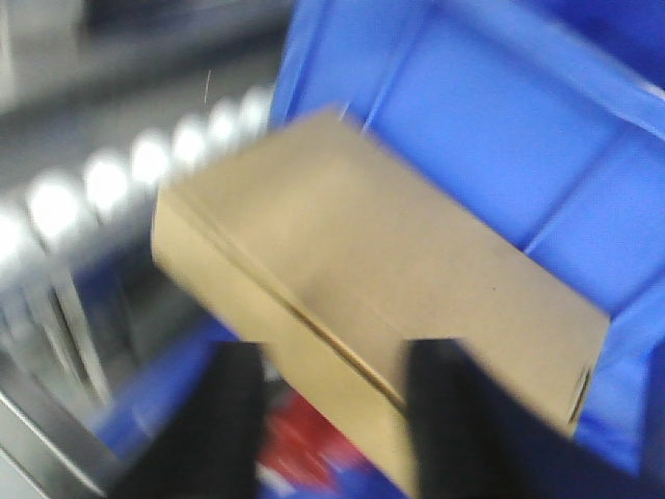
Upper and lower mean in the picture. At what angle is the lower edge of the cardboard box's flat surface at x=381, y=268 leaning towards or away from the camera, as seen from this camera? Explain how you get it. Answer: Normal (right, down, forward): x=0.31, y=-0.61, z=-0.73
Result: 39 deg towards
